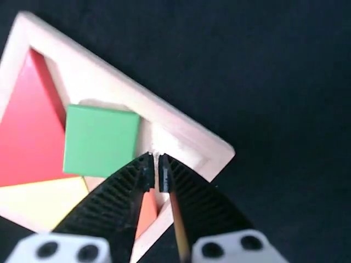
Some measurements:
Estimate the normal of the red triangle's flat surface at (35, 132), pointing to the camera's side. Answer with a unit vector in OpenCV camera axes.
[-0.05, 0.39, -0.92]
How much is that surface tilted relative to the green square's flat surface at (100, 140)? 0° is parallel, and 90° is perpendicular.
4 degrees.
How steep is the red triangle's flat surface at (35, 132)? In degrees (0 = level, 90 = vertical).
1 degree.
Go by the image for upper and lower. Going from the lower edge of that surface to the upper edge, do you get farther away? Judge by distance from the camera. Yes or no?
No.
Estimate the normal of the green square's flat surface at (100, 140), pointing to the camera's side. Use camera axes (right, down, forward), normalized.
[-0.04, 0.32, -0.95]
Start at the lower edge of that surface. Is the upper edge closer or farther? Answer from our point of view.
Closer.
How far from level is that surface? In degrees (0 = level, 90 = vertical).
3 degrees.
